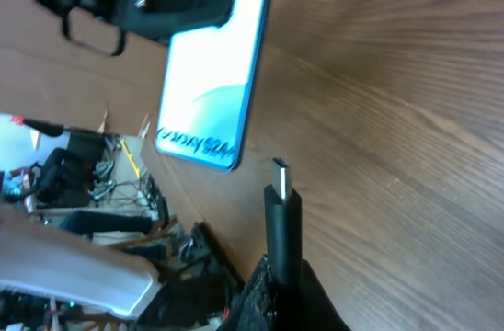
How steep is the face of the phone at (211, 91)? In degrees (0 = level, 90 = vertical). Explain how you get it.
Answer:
Normal (right, down, forward): x=-0.55, y=0.03, z=-0.83
Up: x=-0.76, y=-0.10, z=-0.65
Result: 17°
